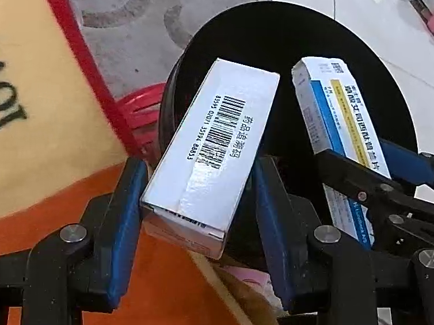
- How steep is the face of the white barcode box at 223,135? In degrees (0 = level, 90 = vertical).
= 19 degrees
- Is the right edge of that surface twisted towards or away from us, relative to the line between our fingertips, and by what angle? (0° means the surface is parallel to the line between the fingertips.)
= away from us by 1 degree
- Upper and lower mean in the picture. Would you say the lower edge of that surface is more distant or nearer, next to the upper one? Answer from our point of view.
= nearer
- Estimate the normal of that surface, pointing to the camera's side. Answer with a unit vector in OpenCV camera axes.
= (0.08, -0.44, -0.89)
